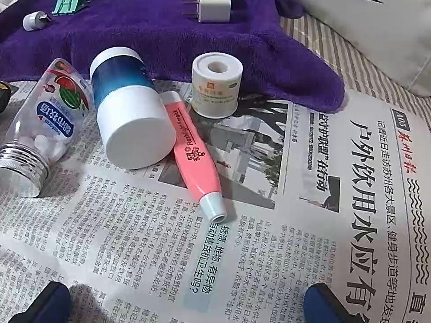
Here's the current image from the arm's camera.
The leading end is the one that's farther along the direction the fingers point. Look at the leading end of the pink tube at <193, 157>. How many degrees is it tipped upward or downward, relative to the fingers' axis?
Up by 49 degrees.
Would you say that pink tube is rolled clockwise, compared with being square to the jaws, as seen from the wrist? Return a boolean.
False
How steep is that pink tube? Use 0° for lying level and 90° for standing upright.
4 degrees.
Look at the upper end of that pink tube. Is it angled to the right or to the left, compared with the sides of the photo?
Left.
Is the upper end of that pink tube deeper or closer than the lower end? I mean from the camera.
Deeper.
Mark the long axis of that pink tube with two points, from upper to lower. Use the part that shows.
<169, 91> and <217, 223>
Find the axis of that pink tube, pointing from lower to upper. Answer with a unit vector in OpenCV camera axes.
(-0.32, -0.79, 0.53)
